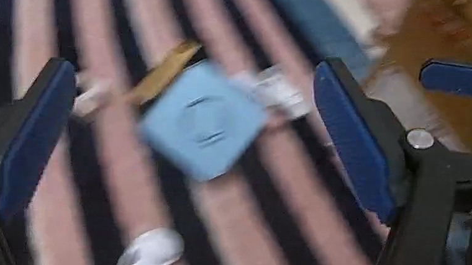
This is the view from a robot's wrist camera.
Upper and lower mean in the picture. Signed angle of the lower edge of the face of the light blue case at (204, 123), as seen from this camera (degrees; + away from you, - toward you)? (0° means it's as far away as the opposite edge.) -7
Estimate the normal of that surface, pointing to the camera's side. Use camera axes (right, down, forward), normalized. (0.11, -0.10, -0.99)
